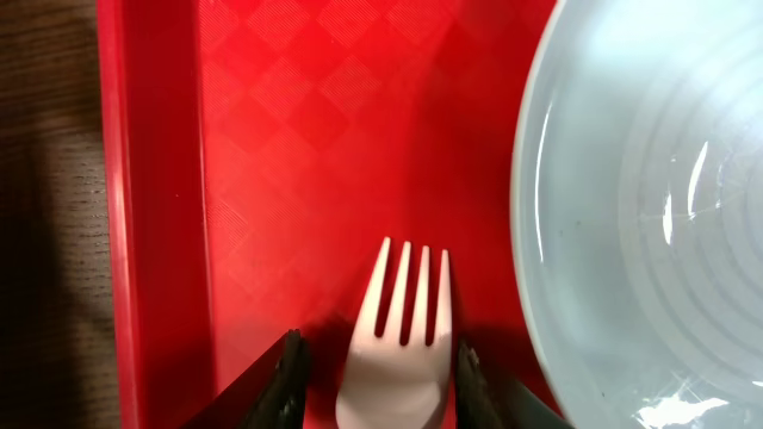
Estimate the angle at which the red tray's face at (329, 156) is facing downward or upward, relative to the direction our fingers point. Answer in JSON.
{"direction": "up", "degrees": 25}
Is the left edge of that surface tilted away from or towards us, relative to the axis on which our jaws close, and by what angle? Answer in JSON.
{"direction": "towards", "degrees": 3}
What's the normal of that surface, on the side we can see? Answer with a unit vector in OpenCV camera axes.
x=0.05, y=0.01, z=-1.00
